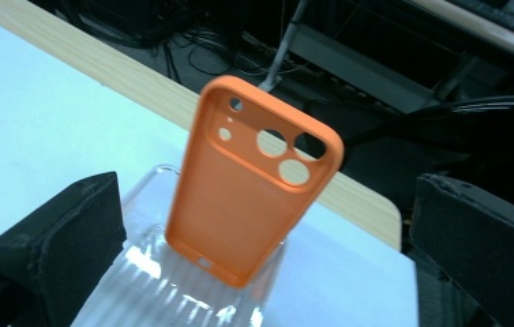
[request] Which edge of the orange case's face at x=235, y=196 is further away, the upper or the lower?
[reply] The lower edge.
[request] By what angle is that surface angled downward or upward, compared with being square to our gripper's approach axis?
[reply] 17° downward.
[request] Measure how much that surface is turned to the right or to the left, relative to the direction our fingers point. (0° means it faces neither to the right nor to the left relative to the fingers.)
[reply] 23° to the left.
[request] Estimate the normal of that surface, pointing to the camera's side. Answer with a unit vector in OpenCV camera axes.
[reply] x=-0.32, y=0.53, z=-0.79
